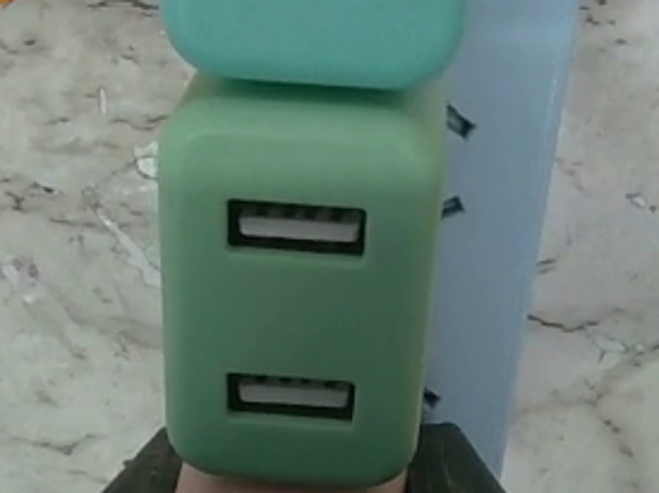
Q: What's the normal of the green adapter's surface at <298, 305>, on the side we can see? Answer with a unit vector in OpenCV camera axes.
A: [-0.08, 0.45, -0.89]
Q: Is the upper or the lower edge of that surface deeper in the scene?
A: The lower edge
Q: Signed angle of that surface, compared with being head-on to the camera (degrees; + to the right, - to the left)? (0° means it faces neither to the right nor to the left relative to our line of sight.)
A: -7
